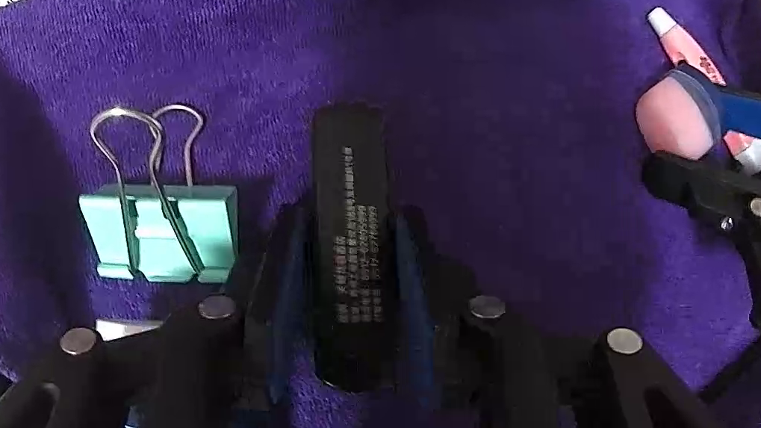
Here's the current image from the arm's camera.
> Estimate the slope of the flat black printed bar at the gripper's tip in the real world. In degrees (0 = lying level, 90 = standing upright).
1°.
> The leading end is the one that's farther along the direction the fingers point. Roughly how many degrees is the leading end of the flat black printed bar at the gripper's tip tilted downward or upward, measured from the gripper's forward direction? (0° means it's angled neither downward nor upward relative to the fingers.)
Up by 51°.
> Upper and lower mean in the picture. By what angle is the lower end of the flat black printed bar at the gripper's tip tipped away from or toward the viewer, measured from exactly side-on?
Toward by 6°.
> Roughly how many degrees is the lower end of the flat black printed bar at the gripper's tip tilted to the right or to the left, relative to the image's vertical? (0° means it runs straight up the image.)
0°.
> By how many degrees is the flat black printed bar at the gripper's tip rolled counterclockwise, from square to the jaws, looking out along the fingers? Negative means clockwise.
0
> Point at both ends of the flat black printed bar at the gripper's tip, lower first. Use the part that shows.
351,392 and 351,102
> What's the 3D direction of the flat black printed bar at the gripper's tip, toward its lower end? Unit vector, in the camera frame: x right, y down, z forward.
(0.02, 0.99, -0.17)
